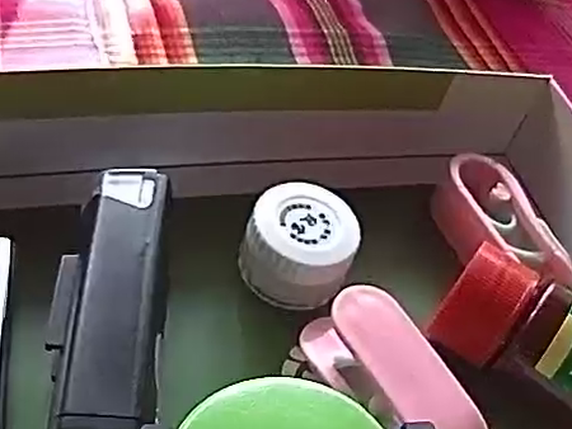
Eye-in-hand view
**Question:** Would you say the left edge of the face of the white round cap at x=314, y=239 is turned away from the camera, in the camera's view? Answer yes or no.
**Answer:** No

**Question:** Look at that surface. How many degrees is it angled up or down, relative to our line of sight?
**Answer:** Up by 40 degrees

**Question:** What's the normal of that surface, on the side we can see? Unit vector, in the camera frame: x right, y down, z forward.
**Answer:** (0.24, -0.65, -0.72)

